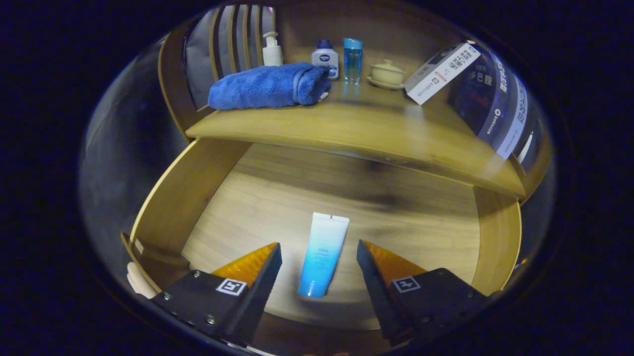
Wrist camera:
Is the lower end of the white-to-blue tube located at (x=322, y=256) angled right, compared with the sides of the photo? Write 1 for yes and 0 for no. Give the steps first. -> Ends: lower (x=311, y=297); upper (x=331, y=215)
Result: 0
